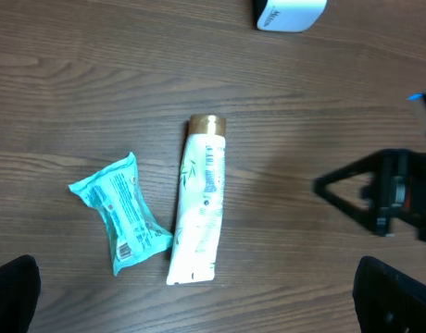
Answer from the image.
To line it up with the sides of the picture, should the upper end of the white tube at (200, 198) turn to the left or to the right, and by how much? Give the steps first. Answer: Ends: upper (205, 114); lower (194, 287)
Result: turn it left by 4 degrees
